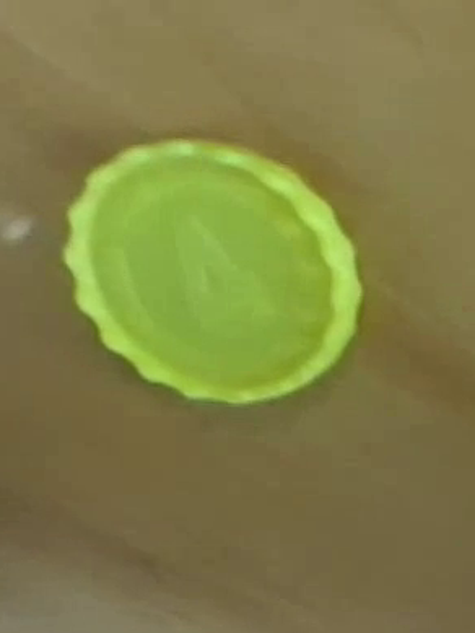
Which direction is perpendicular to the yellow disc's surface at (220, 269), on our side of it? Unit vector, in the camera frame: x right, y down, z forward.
(-0.41, 0.17, -0.89)
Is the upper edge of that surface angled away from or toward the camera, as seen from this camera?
Toward.
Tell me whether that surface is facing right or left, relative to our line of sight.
Left.
